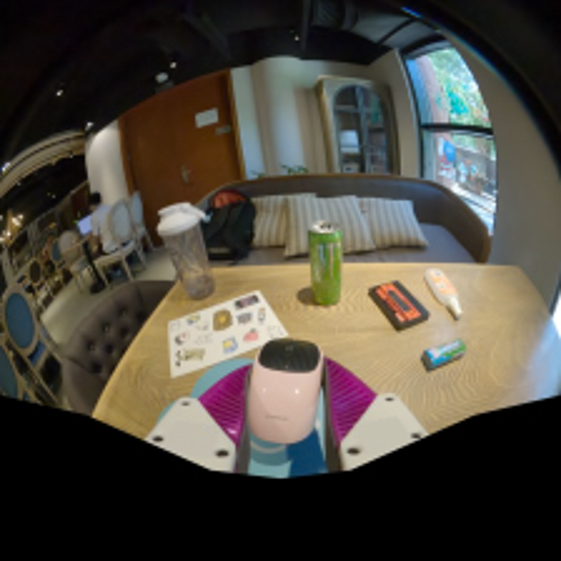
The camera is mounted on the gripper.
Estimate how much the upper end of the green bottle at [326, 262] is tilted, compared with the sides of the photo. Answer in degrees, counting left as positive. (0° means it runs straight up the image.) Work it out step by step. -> Ends: upper [324, 221]; lower [326, 304]
Result: 1
